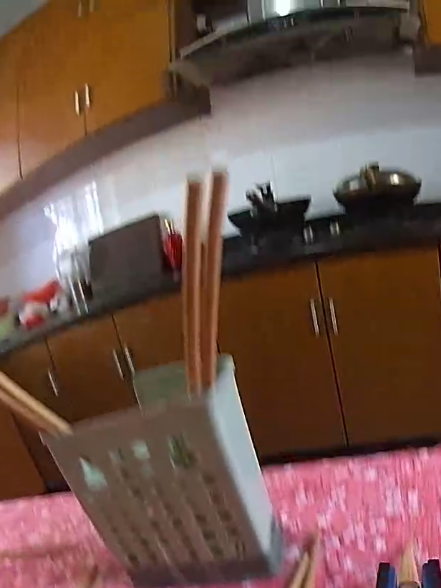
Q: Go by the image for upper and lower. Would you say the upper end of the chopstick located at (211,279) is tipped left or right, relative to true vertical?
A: right
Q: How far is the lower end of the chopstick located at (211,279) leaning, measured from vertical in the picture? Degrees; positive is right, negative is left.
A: -3
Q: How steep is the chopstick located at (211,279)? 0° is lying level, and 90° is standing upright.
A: 62°
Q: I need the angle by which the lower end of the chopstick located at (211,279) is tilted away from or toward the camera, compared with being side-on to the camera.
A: away by 30°
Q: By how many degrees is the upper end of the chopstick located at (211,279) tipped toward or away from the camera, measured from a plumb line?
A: toward by 25°
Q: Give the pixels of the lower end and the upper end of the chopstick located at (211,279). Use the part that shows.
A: (209,389) and (222,170)
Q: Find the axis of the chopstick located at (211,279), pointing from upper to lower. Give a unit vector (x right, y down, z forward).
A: [-0.02, 0.86, 0.50]
